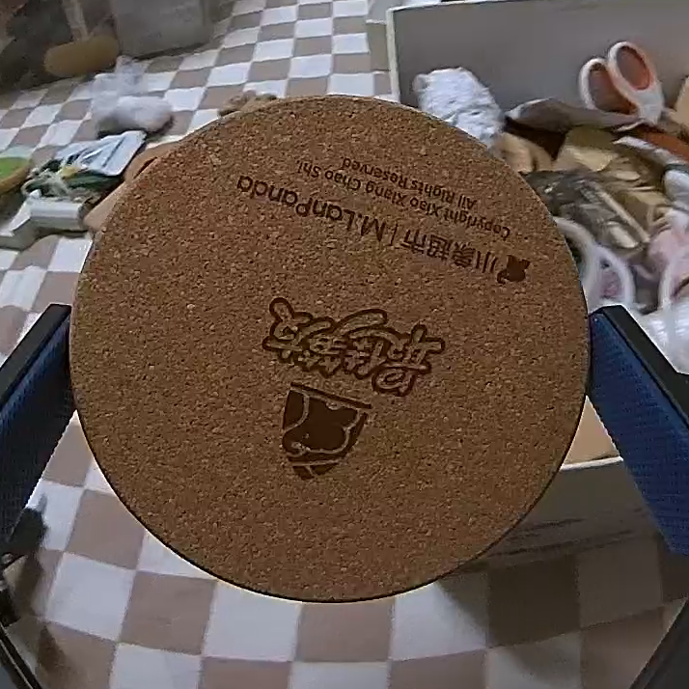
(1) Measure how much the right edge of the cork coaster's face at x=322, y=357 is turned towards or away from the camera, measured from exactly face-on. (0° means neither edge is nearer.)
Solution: away by 2 degrees
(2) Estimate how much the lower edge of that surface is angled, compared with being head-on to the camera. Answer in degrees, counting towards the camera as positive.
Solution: -2
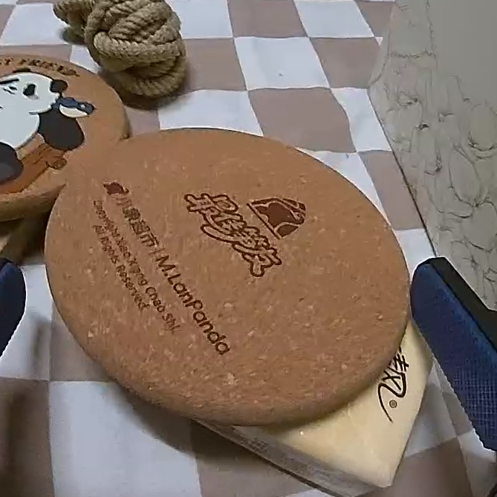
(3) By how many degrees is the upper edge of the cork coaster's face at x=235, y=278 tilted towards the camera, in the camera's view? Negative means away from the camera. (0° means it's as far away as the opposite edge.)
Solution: -28
